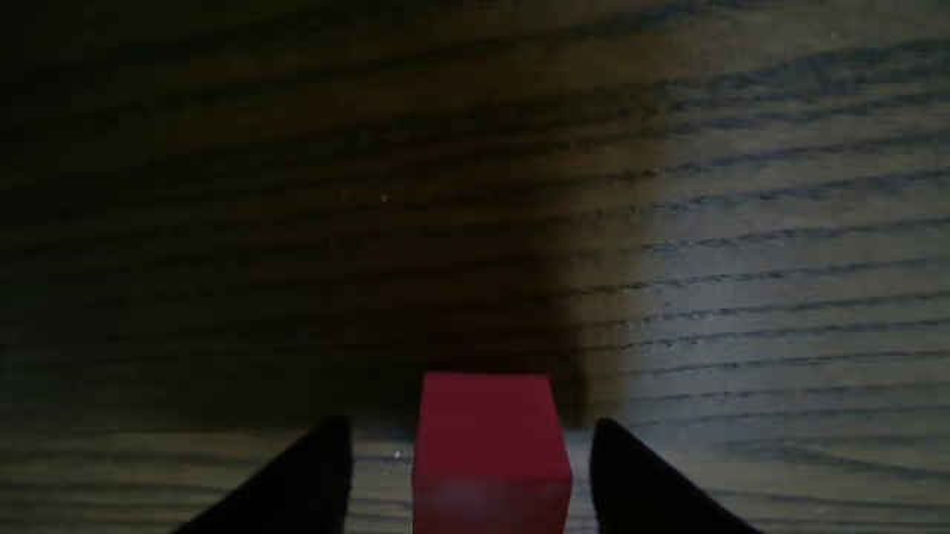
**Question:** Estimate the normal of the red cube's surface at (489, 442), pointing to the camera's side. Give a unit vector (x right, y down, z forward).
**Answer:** [0.04, -0.92, -0.39]

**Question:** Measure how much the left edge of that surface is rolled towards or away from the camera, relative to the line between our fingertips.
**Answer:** Towards the camera by 3°.

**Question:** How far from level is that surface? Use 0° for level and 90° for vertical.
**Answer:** 89°.

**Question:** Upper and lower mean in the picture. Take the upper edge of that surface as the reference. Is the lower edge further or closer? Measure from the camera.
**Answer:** Closer.

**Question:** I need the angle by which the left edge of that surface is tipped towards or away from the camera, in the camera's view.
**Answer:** Towards the camera by 5°.

